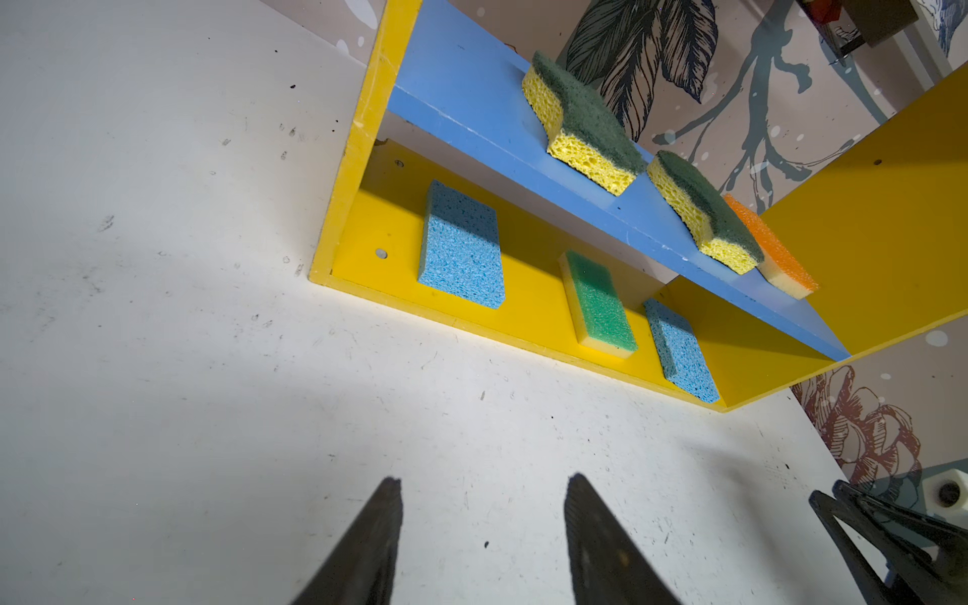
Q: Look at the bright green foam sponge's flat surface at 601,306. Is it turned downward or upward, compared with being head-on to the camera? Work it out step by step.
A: Normal (right, down, forward): (0.50, -0.56, -0.66)
Result: Up
